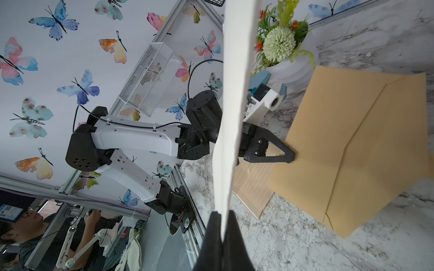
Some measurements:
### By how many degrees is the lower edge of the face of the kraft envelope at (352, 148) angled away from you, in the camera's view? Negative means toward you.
-5

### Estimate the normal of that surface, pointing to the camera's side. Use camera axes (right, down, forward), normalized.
[-0.72, -0.15, -0.68]

